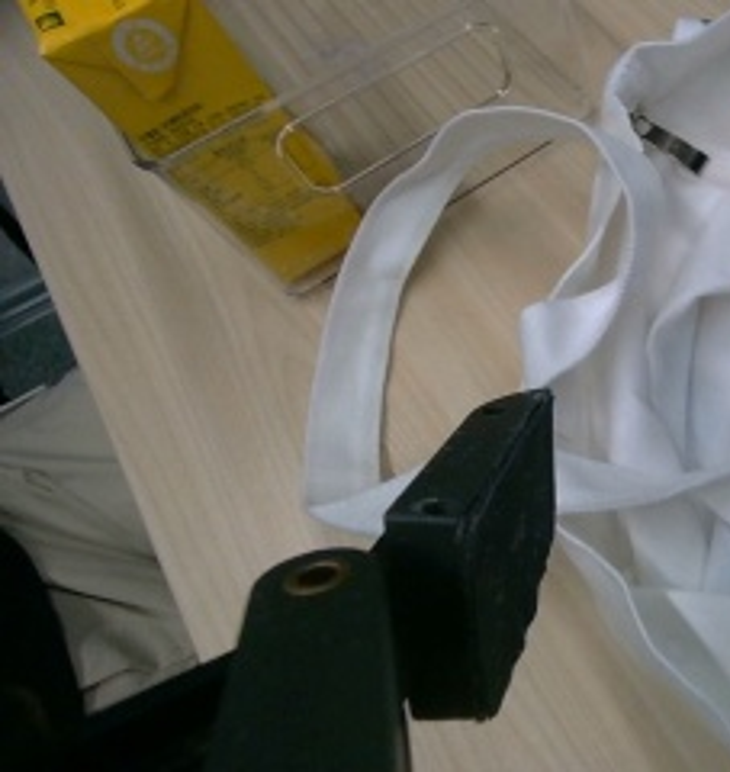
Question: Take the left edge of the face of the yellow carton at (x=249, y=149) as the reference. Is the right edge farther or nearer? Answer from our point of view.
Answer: Farther

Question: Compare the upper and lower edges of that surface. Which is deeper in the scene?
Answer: Lower

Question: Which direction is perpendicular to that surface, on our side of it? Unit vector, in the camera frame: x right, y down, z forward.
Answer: (0.39, 0.67, -0.63)

